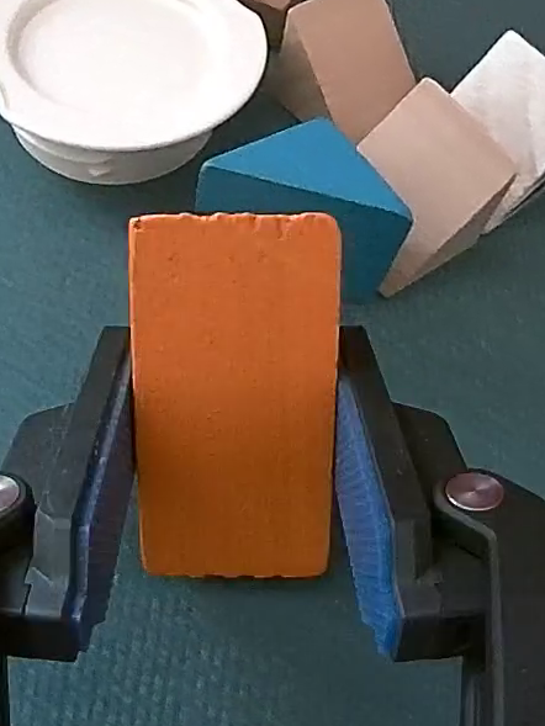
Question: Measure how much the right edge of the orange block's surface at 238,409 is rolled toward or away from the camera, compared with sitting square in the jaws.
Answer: away from the camera by 1 deg

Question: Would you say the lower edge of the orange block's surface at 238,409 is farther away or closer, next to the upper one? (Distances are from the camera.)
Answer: farther away

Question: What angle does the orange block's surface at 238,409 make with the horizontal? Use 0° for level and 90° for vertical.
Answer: 45 deg

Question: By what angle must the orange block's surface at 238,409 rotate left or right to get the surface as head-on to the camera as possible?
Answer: turn it left by 2 deg

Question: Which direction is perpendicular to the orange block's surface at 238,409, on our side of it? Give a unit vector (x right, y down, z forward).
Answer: x=0.07, y=0.34, z=-0.94

